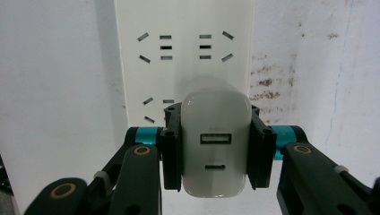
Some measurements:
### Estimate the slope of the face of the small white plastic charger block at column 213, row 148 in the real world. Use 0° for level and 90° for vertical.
3°

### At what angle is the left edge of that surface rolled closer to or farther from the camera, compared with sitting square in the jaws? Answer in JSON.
{"direction": "none", "degrees": 0}

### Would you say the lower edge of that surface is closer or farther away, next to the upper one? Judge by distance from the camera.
farther away

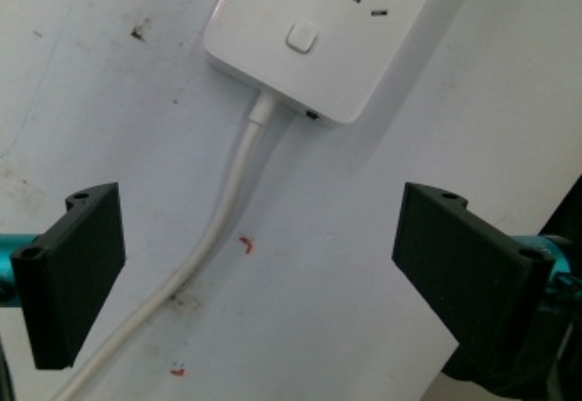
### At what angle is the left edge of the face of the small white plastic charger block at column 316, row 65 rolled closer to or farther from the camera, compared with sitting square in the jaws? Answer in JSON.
{"direction": "farther", "degrees": 2}

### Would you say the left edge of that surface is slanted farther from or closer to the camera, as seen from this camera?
closer

